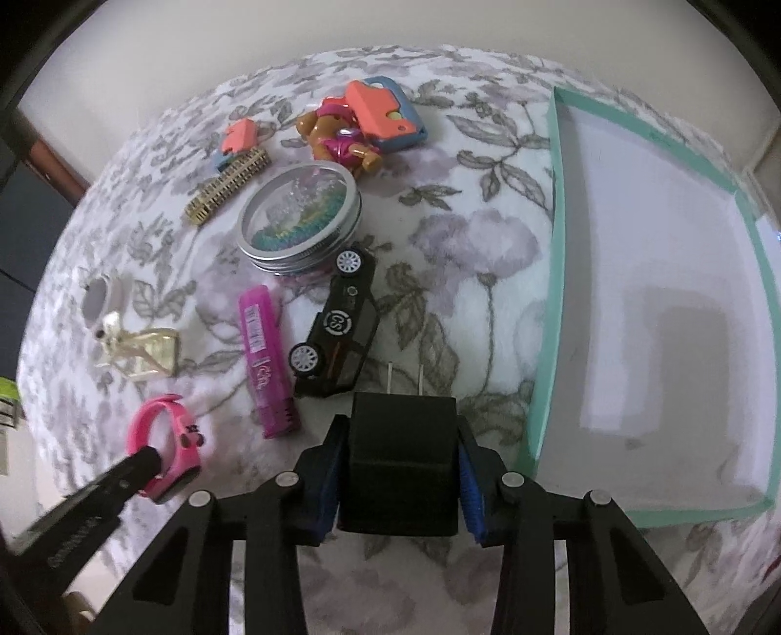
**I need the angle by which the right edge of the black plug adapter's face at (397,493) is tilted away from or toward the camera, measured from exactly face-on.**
Toward the camera by 4°.

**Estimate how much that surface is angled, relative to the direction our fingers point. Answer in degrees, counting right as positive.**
-5

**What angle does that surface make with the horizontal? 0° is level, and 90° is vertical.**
3°.

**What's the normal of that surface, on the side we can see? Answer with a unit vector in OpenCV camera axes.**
(-0.09, -0.36, -0.93)

